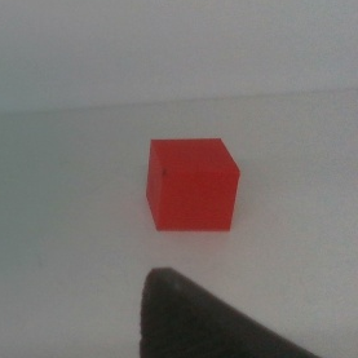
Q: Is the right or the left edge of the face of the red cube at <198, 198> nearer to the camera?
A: the left edge
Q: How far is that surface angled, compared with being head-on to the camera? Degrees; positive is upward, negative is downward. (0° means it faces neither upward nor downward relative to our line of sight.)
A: -35
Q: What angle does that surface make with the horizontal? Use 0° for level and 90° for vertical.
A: 87°
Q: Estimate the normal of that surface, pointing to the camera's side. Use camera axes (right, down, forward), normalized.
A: x=0.16, y=0.54, z=-0.82
